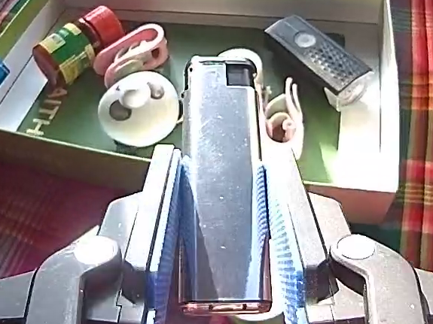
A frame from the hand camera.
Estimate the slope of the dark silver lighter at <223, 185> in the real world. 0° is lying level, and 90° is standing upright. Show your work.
Ends: upper <218, 56>; lower <228, 314>
Axis, lower to upper (right, down, forward): (-0.03, -0.92, 0.39)
Up: (-0.12, -0.54, -0.84)
Result: 10°
